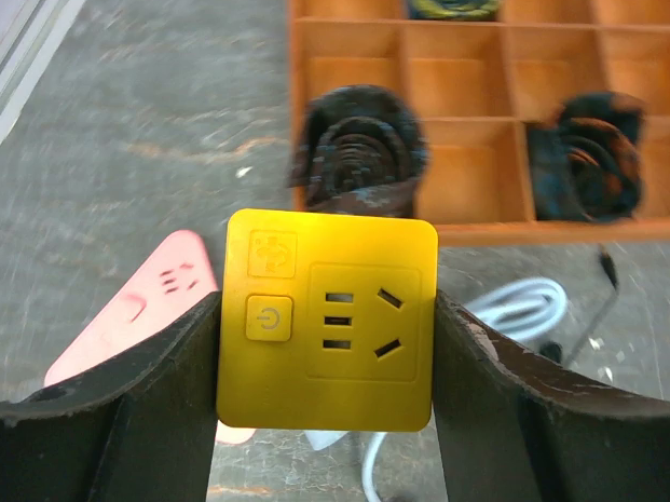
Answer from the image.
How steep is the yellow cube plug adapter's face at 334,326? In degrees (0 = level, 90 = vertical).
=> 8°
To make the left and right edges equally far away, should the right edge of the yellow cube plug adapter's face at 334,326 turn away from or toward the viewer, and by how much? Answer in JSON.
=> {"turn": "toward", "degrees": 3}
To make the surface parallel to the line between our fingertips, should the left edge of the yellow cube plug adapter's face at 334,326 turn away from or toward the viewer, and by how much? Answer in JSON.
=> {"turn": "away", "degrees": 3}
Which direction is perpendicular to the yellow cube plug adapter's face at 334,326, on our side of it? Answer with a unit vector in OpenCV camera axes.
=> x=0.05, y=-0.07, z=-1.00
